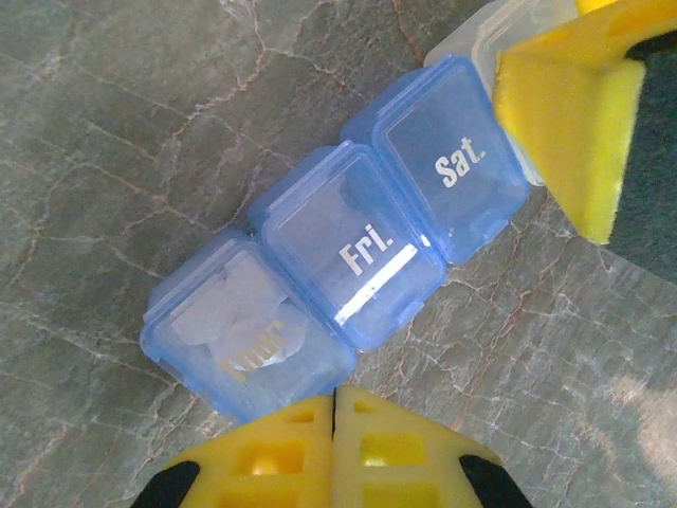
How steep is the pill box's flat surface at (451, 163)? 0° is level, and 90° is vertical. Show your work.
Normal (right, down, forward): x=0.38, y=0.23, z=-0.90
Up: x=0.39, y=0.24, z=-0.89
Result: 1 degree.
